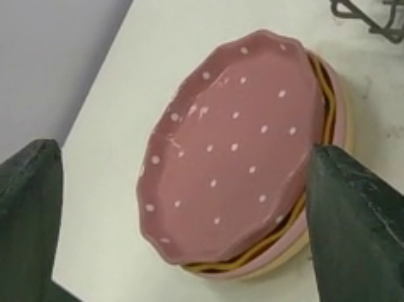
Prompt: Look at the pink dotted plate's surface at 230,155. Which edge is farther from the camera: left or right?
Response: left

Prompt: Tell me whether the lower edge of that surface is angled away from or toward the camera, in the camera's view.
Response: toward

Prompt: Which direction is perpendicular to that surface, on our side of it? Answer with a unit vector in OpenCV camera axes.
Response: x=-0.72, y=-0.40, z=-0.57

